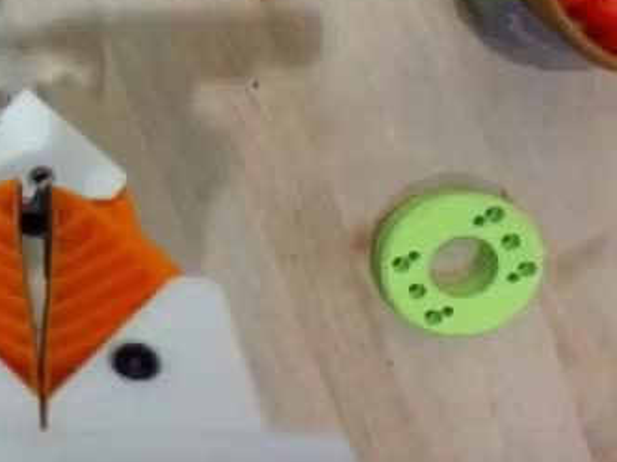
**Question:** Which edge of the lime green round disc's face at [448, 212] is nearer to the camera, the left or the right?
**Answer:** left

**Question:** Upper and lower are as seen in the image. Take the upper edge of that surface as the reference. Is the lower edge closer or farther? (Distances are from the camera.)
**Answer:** farther

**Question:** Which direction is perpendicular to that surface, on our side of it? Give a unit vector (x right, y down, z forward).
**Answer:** (0.26, 0.26, -0.93)

